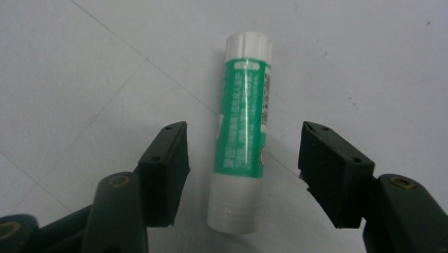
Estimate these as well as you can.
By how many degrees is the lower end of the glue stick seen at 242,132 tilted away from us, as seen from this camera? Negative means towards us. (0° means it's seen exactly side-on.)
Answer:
-6
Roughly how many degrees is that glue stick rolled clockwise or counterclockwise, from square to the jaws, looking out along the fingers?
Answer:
6° clockwise.
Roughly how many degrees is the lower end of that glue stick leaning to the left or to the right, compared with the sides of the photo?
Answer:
6° to the left.
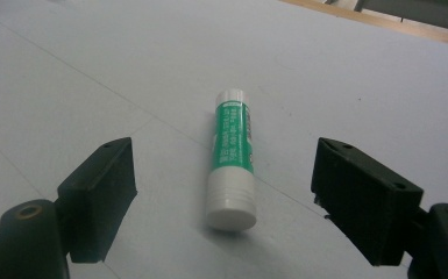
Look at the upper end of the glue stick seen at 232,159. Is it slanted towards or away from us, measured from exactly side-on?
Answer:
Away from us.
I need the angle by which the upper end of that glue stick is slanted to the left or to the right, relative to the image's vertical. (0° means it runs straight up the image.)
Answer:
2° to the right.
